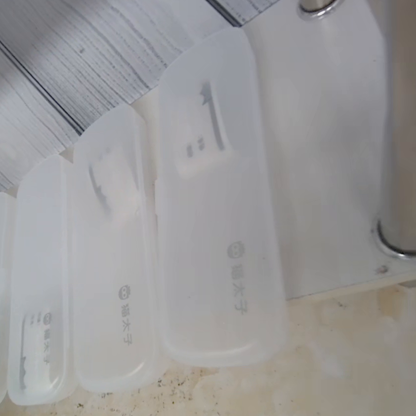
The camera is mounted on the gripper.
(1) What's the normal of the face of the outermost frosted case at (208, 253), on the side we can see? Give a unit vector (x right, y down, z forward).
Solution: x=-0.36, y=-0.49, z=-0.79
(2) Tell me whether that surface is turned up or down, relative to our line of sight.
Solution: Up
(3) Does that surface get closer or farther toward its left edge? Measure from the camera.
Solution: Farther
